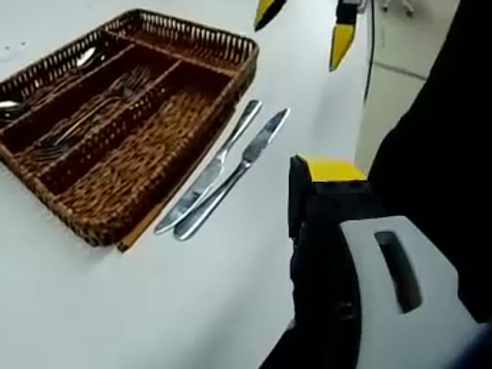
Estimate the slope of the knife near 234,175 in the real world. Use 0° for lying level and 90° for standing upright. 0°
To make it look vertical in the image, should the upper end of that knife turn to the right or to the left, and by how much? turn it 40° left
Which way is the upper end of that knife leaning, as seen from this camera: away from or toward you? away
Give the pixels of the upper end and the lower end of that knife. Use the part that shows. 285,107 and 176,238
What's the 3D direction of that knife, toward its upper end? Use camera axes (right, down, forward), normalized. [0.49, -0.66, 0.57]
